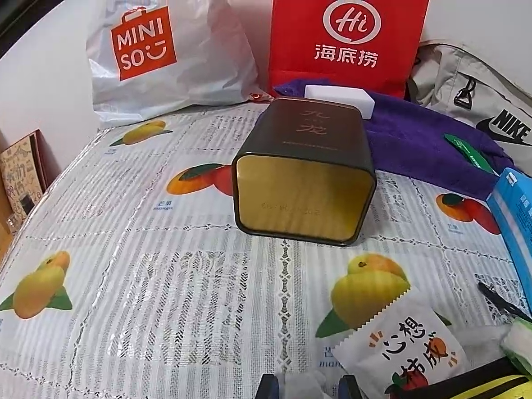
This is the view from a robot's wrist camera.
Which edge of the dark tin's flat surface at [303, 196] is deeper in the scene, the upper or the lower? lower
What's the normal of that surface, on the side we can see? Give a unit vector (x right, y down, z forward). [-0.17, 0.60, -0.78]
